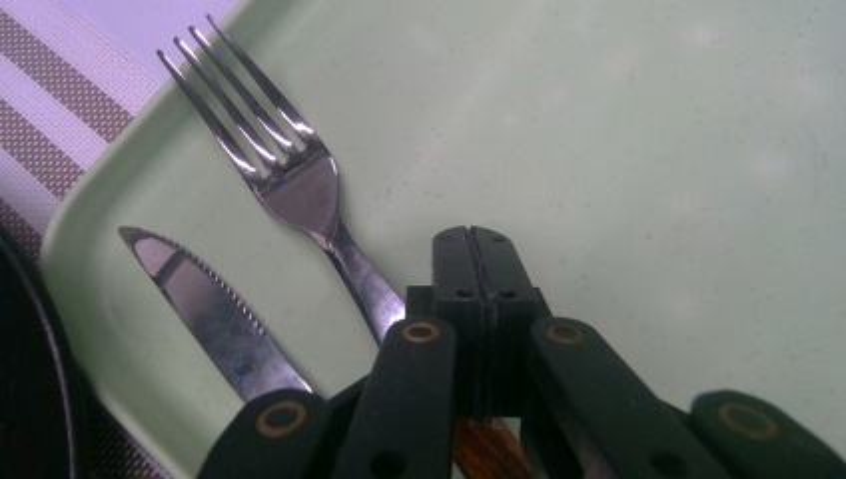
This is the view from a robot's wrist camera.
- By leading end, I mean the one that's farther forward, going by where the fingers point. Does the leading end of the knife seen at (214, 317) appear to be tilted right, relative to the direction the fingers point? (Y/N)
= N
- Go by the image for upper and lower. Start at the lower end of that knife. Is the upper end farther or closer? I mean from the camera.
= Farther
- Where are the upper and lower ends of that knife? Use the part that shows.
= (131, 220) and (292, 407)
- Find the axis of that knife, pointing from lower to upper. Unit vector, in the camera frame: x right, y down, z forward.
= [-0.71, -0.67, 0.21]
